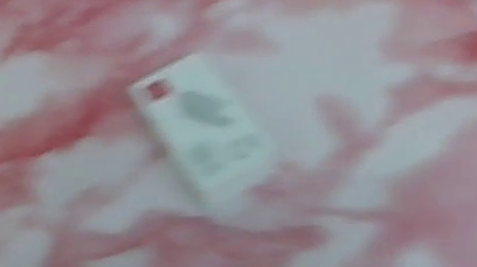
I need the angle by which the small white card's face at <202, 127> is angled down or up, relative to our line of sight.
32° up
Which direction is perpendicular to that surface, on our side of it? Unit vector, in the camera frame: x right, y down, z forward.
(-0.12, -0.52, -0.85)
